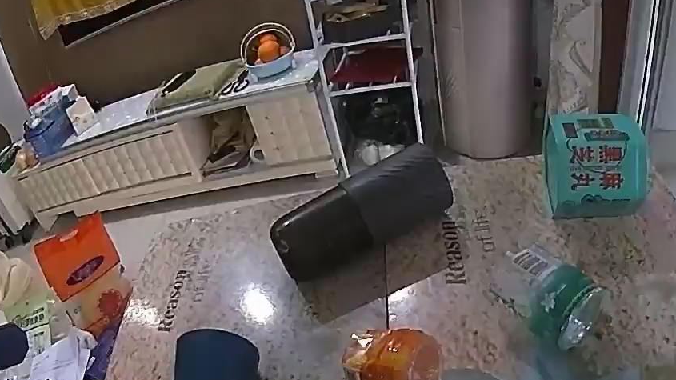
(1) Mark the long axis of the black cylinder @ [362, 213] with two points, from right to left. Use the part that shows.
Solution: [444, 170] and [281, 259]
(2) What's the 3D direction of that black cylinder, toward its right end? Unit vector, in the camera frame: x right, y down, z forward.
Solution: [0.88, -0.46, 0.10]
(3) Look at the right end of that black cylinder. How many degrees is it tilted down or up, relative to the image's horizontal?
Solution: 28 degrees up.
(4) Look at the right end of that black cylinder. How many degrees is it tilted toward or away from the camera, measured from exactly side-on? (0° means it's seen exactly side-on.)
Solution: 7 degrees away from the camera.
